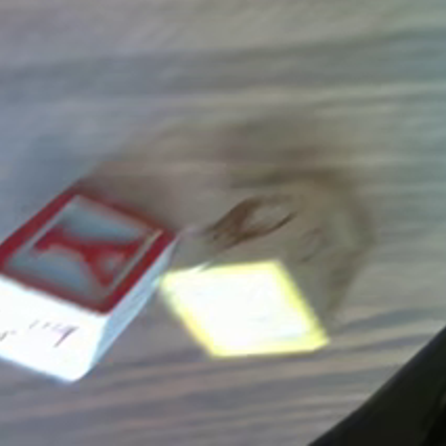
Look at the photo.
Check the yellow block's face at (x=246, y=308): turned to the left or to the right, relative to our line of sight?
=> To the left.
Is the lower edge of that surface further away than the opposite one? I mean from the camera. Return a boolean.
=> True
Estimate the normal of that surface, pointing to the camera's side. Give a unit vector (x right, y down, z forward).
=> x=-0.44, y=0.65, z=-0.62
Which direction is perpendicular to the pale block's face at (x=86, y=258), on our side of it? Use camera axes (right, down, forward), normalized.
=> x=0.26, y=-0.56, z=-0.79
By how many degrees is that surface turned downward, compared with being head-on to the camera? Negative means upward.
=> -33
